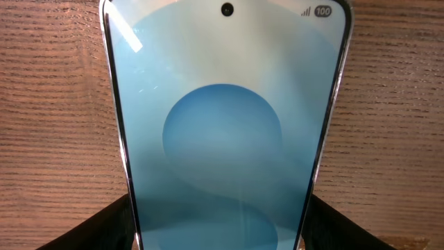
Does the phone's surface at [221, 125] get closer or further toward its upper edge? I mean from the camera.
closer
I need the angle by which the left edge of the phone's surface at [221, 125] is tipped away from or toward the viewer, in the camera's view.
toward by 1 deg
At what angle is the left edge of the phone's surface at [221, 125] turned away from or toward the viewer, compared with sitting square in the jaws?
toward by 1 deg
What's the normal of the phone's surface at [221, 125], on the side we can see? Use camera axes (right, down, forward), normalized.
[0.02, 0.37, -0.93]
